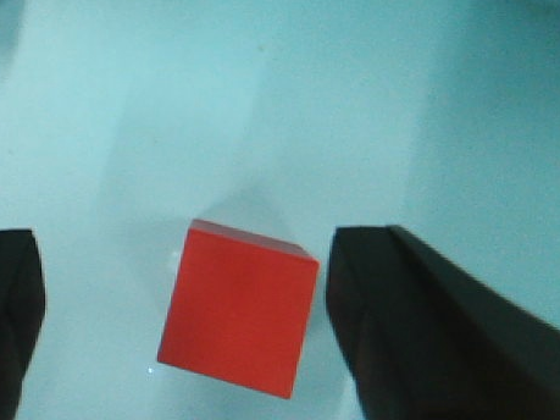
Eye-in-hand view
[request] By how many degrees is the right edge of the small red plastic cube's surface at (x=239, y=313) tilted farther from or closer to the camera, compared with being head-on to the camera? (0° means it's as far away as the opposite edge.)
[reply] farther from the camera by 3°
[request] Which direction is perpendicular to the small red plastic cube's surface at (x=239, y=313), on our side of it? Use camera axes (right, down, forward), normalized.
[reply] x=0.11, y=-0.02, z=-0.99
